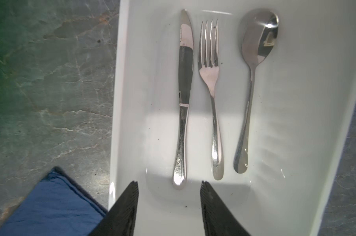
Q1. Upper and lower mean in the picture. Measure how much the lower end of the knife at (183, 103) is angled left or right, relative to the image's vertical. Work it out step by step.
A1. Ends: lower (179, 188); upper (188, 10)
Result: 3° left.

